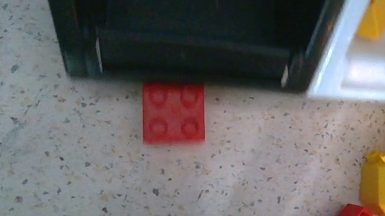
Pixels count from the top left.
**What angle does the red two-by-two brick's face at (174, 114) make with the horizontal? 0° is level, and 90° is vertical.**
4°

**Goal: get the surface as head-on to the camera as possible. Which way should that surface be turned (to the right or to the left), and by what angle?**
Turn it left by 2°

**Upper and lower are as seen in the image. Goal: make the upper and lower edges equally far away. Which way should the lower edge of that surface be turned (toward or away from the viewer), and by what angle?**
Turn it away from the viewer by 3°

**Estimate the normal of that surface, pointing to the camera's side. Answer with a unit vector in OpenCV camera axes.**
(0.09, -0.08, -0.99)

